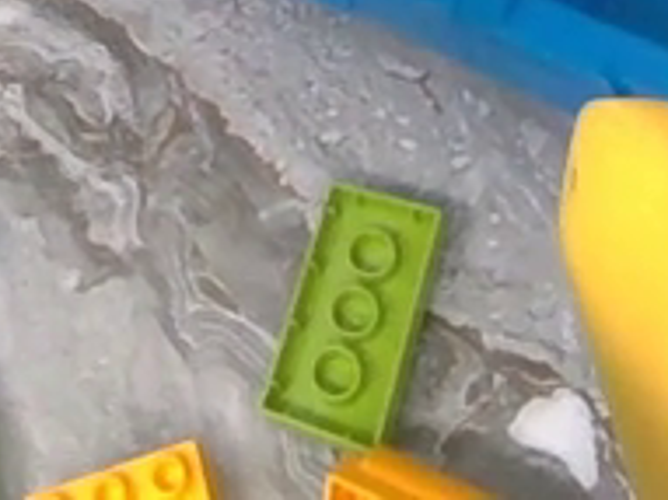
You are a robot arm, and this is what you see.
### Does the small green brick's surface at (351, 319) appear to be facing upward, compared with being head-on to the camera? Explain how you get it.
Normal (right, down, forward): x=-0.23, y=-0.36, z=-0.91
Result: yep

